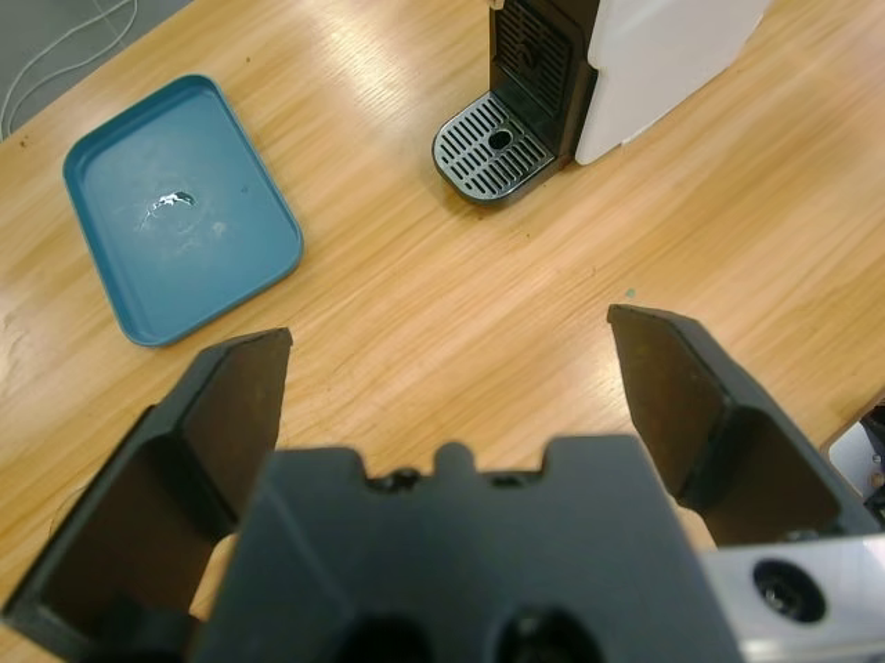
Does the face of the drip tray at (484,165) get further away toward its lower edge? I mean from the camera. no
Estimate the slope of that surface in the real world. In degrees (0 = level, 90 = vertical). 1°
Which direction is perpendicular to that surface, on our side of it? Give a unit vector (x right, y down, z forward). (-0.11, -0.23, -0.97)
